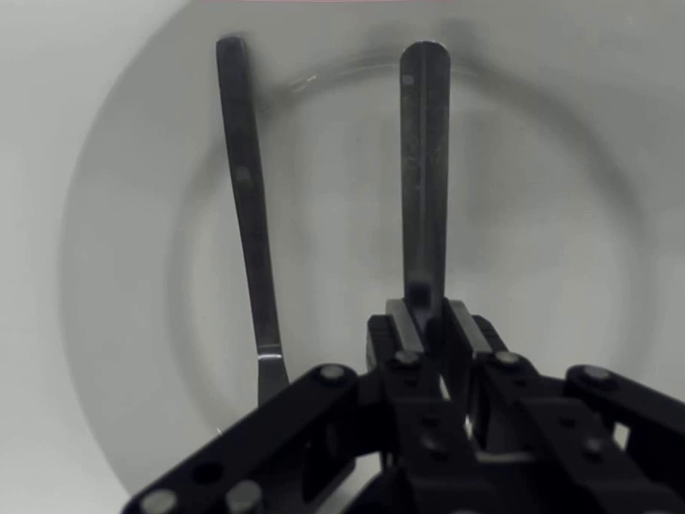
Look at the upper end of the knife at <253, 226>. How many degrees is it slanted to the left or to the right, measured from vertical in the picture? 8° to the left.
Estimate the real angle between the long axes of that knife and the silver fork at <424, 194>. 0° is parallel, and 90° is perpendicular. 7°.
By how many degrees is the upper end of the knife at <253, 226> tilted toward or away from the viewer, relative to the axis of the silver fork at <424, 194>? 3° away from the viewer.
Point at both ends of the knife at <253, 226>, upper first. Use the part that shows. <227, 35> and <277, 403>
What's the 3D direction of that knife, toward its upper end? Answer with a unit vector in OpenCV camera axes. [-0.13, -0.99, -0.04]
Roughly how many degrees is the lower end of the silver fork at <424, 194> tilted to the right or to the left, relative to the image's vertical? 0°.
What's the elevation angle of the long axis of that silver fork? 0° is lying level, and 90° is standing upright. 1°.
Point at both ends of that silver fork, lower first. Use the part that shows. <424, 334> and <424, 41>
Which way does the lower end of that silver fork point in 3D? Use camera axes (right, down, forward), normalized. [0.02, 1.00, 0.07]
